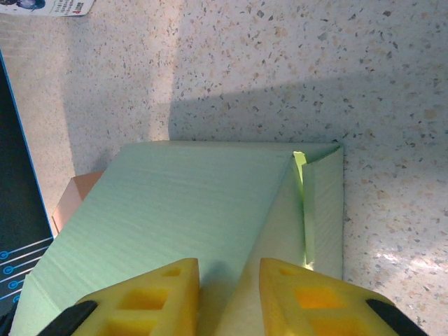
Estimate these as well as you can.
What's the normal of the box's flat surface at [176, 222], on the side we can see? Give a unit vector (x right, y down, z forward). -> (-0.49, -0.60, -0.64)
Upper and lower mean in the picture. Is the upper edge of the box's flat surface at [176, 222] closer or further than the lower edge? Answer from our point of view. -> Further.
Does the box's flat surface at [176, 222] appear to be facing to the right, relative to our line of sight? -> No.
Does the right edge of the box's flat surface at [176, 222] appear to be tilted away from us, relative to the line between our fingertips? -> No.
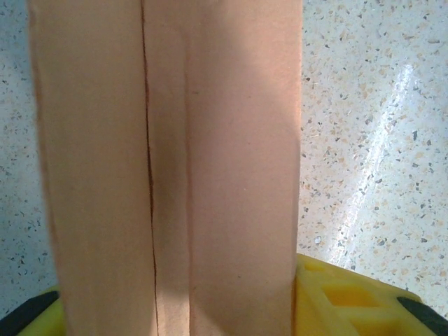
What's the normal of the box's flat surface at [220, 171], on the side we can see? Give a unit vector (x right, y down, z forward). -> (-0.03, 0.11, -0.99)
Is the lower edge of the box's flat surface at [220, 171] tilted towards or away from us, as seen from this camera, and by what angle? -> Away from us by 7 degrees.
